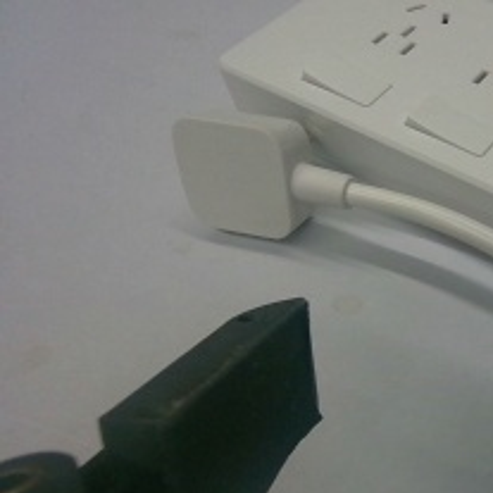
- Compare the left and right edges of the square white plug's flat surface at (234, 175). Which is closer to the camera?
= right
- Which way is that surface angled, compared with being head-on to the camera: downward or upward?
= down
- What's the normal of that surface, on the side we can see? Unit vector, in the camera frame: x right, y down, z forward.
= [-0.52, 0.47, -0.71]
